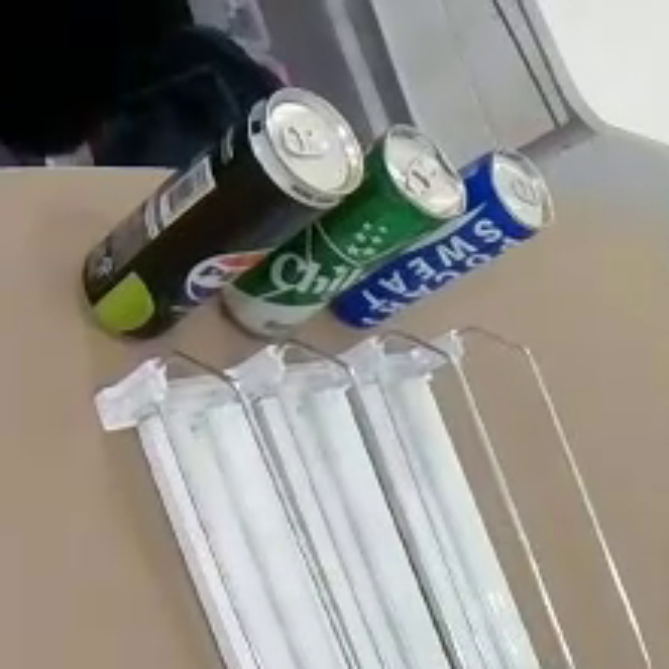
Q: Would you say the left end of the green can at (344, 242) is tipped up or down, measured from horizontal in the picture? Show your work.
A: Ends: left (241, 327); right (449, 161)
Result: Down.
